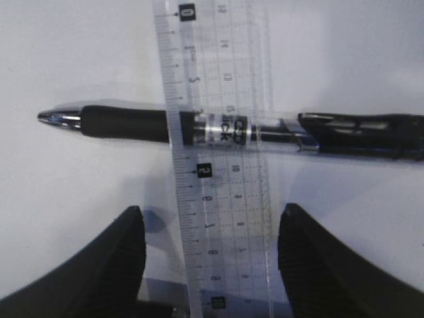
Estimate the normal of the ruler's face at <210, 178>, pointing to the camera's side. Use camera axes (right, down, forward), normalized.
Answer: (0.05, 0.20, -0.98)
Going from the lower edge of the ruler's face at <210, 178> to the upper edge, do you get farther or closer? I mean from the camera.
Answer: closer
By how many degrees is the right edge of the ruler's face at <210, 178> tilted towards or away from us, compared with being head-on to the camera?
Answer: 3 degrees away from us
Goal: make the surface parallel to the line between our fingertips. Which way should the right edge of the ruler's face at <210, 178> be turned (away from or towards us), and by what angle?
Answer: turn it 2 degrees towards us
